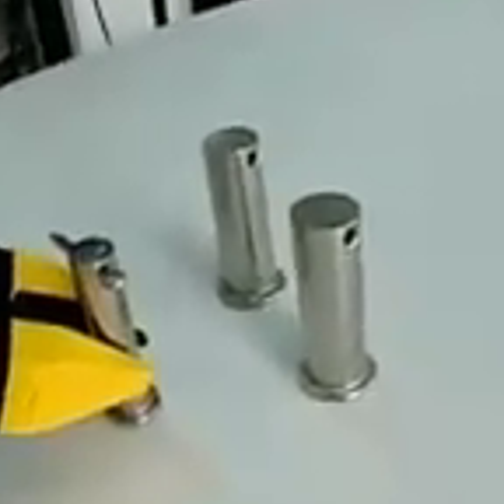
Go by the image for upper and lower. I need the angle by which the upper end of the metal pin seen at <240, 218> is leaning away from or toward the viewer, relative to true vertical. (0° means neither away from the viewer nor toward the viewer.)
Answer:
0°
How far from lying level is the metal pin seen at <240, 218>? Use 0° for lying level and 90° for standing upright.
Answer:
90°
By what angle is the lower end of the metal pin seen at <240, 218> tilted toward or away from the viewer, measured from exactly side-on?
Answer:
away from the viewer by 32°
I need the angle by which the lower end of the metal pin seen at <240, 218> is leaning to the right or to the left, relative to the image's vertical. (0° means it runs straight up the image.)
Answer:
to the right by 8°
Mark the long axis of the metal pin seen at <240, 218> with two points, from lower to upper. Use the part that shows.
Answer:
<253, 309> and <228, 127>
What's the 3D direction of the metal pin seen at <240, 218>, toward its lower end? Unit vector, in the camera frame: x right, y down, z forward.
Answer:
(0.11, 0.82, 0.56)
